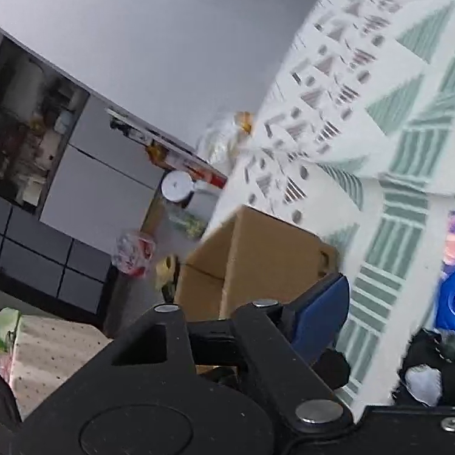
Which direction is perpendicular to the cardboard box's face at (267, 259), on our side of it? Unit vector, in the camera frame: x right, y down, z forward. x=0.35, y=-0.39, z=-0.85
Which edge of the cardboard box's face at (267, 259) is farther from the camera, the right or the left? Right.
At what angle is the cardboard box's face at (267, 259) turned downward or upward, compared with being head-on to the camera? 22 deg up.
